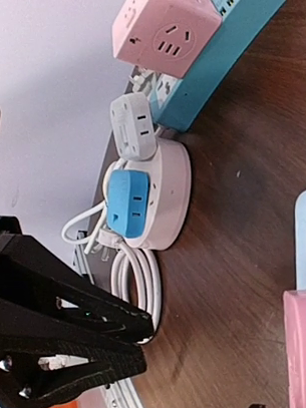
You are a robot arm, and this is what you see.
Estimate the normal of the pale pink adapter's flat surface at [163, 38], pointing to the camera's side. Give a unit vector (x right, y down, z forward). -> x=0.21, y=0.79, z=-0.58
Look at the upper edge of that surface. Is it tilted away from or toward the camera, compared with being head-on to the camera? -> toward
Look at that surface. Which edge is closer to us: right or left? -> left
